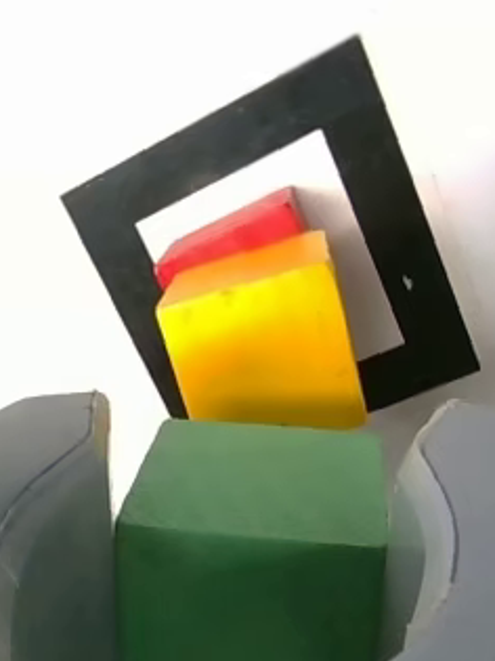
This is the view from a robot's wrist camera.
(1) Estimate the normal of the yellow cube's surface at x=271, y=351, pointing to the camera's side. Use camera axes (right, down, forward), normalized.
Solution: [-0.04, 0.27, -0.96]
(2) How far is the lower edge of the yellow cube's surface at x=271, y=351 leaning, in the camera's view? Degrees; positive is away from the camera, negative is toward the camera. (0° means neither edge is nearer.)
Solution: 17
